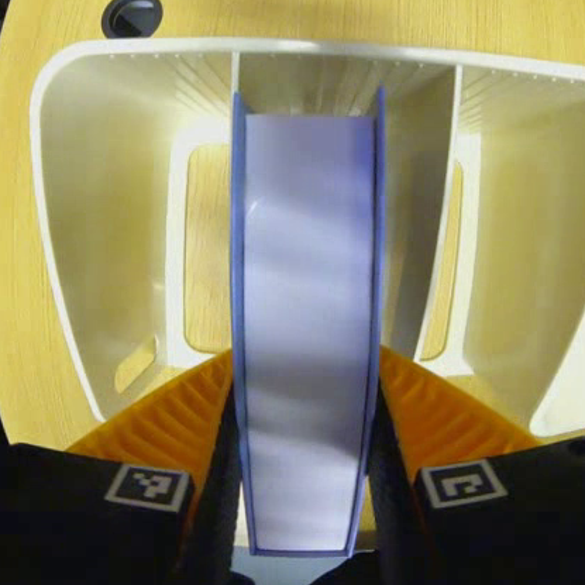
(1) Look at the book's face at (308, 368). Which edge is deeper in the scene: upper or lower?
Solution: Lower.
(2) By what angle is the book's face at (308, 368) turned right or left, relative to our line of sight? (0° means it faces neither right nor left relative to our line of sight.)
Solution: 0°.
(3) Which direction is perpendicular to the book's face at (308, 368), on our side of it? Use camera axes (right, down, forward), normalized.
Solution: (-0.03, 0.19, -0.98)
